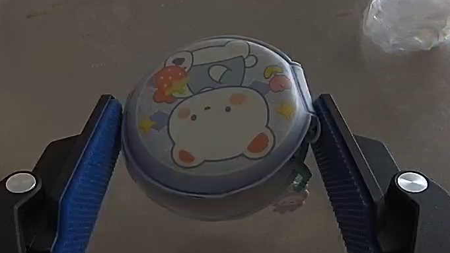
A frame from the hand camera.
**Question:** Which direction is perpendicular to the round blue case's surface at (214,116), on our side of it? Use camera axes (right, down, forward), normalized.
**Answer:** (-0.14, -0.46, -0.88)

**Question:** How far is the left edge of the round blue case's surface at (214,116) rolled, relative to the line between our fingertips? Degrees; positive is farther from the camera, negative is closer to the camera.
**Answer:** 10

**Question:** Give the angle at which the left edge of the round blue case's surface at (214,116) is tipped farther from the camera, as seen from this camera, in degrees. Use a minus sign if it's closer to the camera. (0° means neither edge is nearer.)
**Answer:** 11

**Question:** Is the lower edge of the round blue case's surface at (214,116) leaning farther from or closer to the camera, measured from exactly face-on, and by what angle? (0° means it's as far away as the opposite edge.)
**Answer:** closer to the camera by 29°

